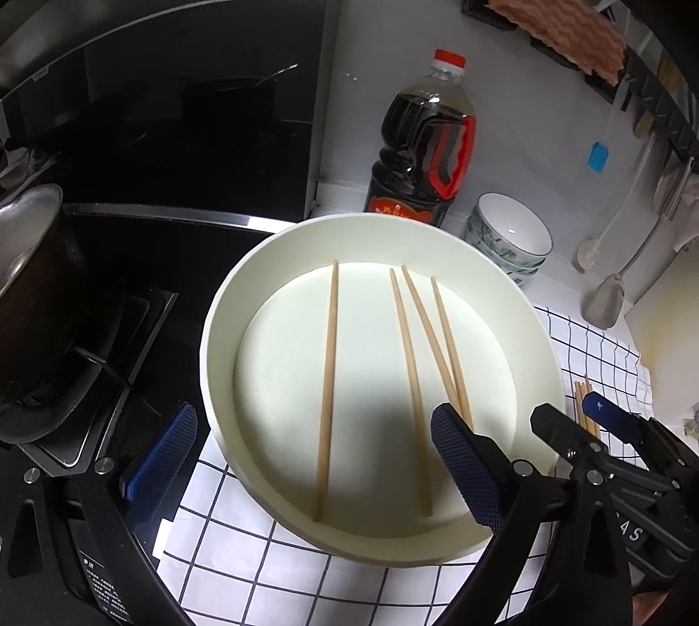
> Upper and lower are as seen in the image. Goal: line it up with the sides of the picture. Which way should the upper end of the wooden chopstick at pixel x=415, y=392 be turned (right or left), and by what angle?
turn it right by 8°
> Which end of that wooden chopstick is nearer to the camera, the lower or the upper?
lower
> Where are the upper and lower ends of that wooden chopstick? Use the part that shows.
x=391, y=268 and x=427, y=517
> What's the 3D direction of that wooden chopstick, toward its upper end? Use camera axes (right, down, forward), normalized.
x=-0.07, y=-0.81, z=0.58
